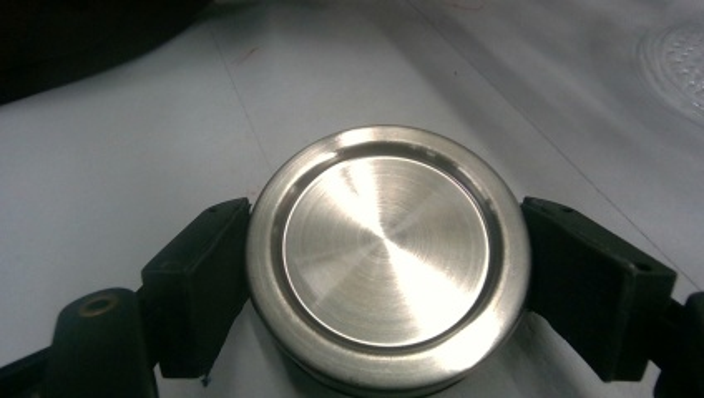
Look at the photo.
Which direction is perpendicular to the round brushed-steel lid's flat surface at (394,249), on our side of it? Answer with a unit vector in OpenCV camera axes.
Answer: [-0.08, -0.47, -0.88]
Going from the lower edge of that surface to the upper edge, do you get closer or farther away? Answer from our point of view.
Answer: farther away
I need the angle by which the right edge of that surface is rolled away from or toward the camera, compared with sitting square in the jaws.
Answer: 5 degrees toward the camera
